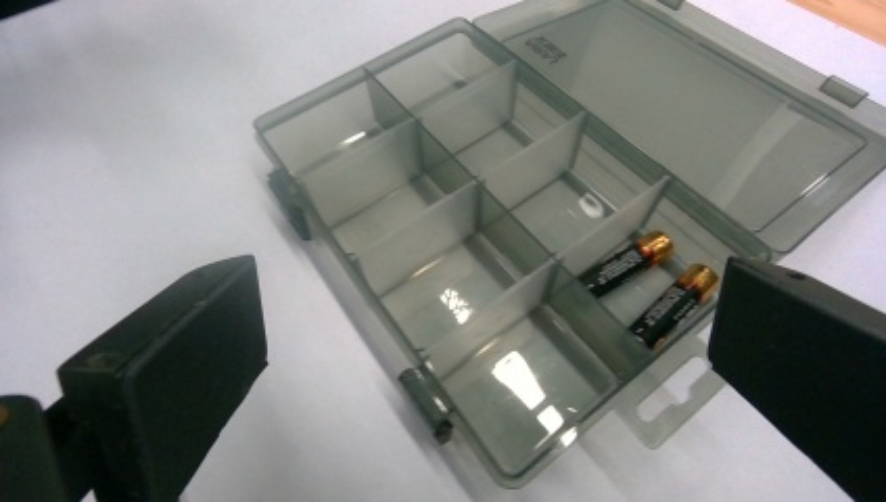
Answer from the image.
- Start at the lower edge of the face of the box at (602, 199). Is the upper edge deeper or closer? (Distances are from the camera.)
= Deeper.
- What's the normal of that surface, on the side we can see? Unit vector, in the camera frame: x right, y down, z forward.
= x=-0.08, y=-0.48, z=-0.87
